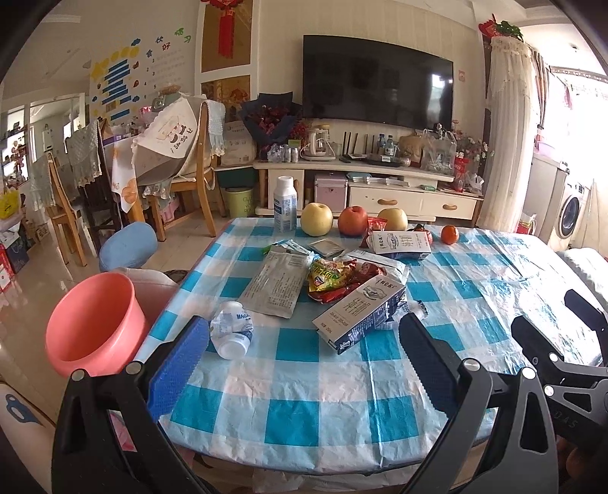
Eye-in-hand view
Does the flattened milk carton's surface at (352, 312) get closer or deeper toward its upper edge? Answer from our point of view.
deeper
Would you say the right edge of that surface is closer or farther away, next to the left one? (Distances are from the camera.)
closer
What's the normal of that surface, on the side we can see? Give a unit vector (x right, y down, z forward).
(-0.32, -0.86, -0.39)
